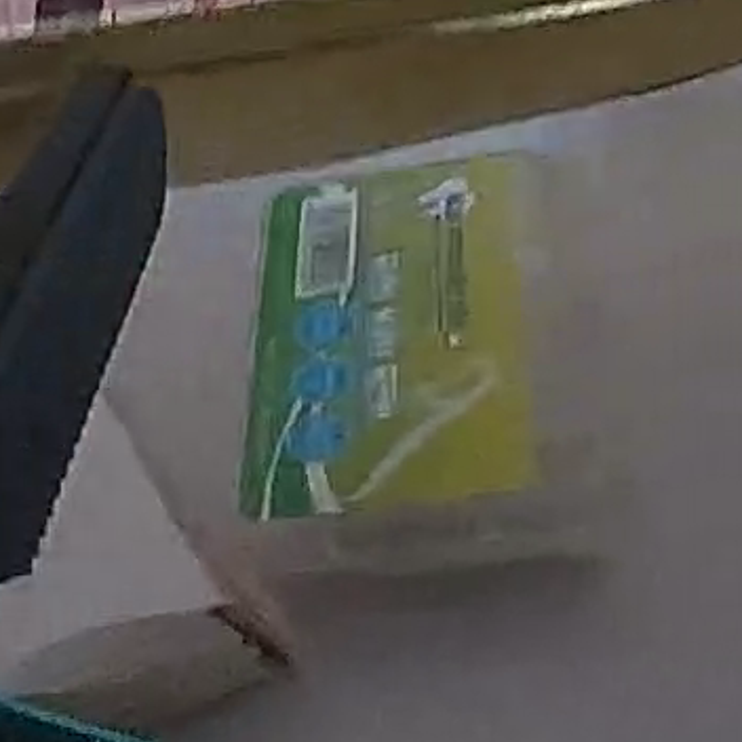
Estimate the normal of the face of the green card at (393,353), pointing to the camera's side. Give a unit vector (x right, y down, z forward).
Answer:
(-0.27, -0.60, -0.75)
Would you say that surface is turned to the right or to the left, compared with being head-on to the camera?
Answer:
To the left
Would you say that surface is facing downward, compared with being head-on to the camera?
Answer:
Nope
